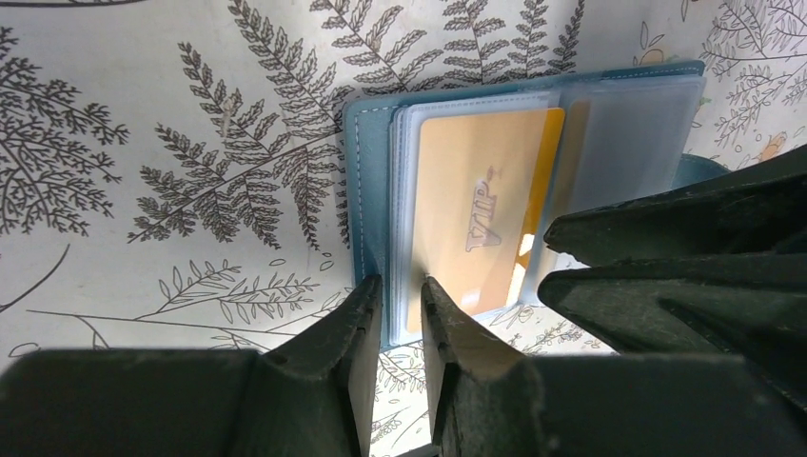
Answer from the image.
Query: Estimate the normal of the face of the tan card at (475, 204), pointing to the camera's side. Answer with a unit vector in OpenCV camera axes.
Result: [0.40, 0.47, -0.79]
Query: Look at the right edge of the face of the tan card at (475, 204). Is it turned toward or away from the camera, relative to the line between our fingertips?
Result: Away
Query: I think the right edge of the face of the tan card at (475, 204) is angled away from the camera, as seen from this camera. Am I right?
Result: Yes
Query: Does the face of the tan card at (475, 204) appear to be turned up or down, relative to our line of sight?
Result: Down
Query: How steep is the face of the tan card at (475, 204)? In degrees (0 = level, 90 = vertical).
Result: 1°
